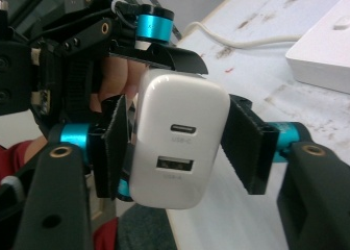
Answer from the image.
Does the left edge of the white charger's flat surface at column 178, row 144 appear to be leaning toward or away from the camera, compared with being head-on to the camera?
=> Toward.
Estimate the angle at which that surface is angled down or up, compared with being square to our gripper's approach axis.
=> 2 deg up.
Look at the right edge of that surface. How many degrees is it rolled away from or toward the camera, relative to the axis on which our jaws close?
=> 2 deg away.
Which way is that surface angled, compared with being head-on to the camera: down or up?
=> Down.
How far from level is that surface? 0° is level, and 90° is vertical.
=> 75 deg.
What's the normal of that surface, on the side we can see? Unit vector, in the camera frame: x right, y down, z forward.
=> [0.12, 0.28, -0.95]
